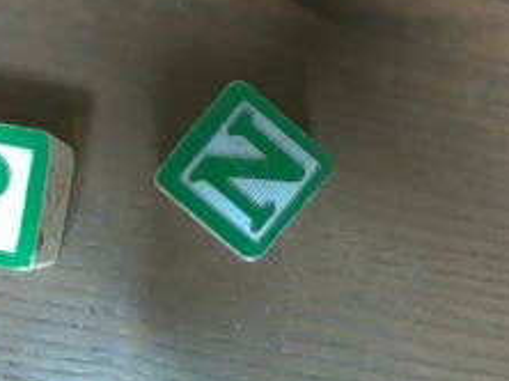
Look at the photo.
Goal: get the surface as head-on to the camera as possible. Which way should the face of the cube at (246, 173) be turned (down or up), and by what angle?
turn it 5 degrees down
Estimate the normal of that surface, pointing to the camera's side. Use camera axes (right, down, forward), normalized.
x=0.09, y=-0.06, z=-0.99
